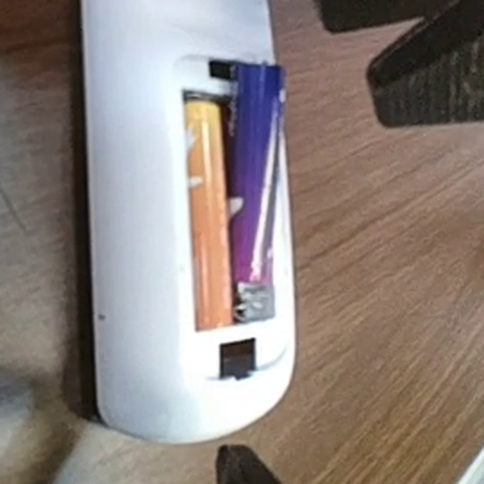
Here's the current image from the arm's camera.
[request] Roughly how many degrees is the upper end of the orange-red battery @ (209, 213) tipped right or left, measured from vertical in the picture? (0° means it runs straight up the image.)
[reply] 3° left
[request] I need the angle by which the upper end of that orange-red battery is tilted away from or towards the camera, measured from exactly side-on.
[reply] 3° away from the camera
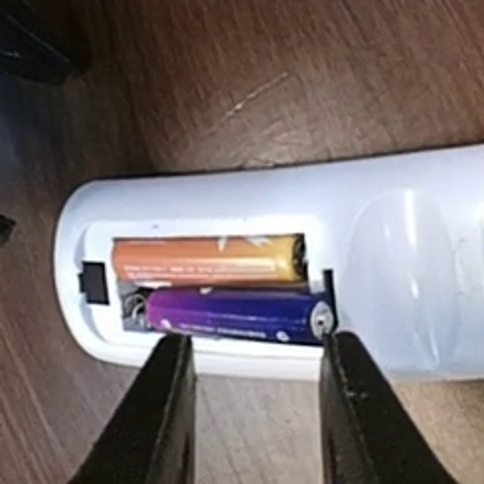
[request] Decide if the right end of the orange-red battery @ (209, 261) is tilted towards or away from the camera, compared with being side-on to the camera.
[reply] Towards the camera
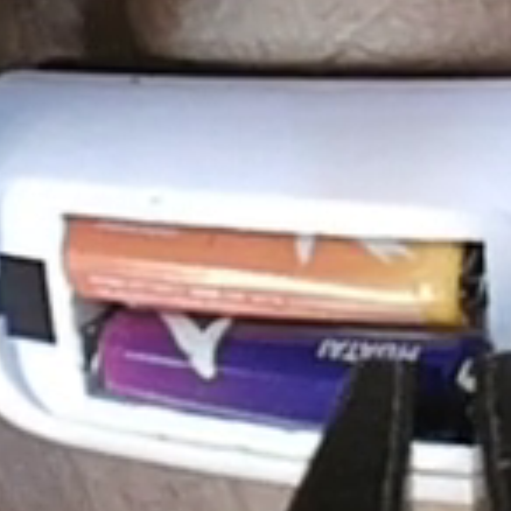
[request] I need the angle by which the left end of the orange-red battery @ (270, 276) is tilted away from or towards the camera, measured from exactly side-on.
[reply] 26° away from the camera
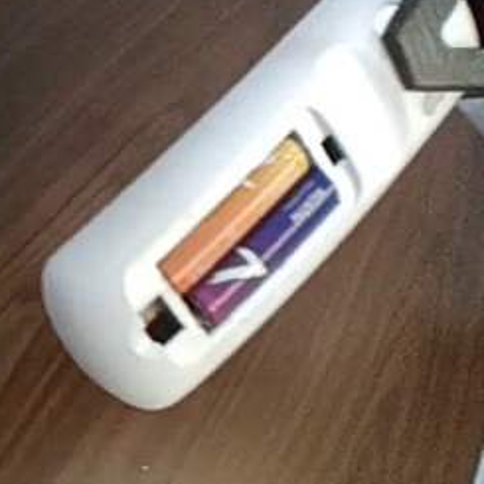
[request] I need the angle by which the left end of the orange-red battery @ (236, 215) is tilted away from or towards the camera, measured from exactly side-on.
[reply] 19° towards the camera
